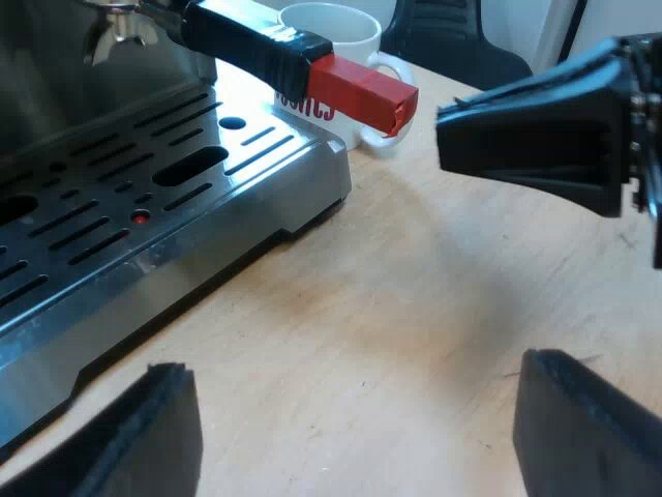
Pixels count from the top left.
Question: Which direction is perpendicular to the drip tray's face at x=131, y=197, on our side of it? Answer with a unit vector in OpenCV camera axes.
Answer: x=0.11, y=-0.76, z=-0.64

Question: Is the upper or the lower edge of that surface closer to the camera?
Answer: Lower

